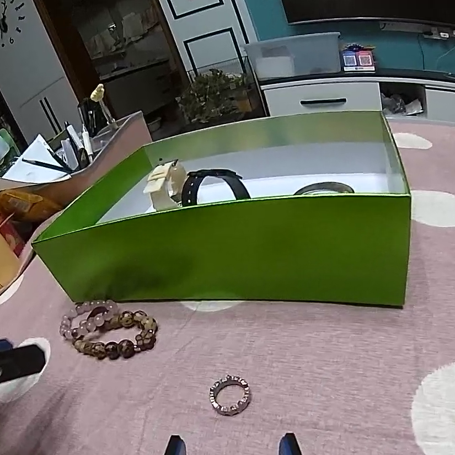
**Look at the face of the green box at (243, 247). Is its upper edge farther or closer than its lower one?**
closer

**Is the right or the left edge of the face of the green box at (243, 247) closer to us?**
the right edge

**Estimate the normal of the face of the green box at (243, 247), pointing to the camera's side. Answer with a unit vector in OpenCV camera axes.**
(-0.29, 0.55, -0.78)

